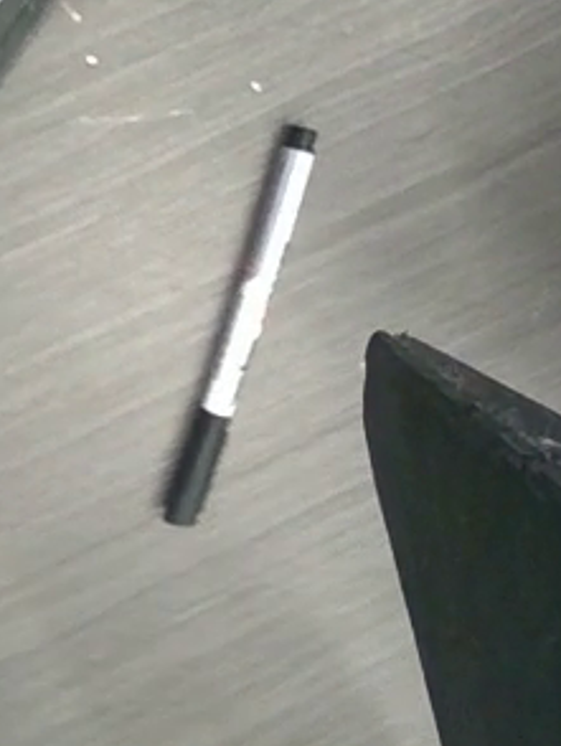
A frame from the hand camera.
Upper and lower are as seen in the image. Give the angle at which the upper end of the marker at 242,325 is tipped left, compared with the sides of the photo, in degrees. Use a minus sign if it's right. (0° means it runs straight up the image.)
-18

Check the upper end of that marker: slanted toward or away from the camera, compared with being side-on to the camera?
toward the camera

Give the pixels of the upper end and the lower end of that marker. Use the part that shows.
307,128 and 177,526

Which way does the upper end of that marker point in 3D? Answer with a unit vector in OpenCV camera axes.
(0.32, -0.93, -0.20)

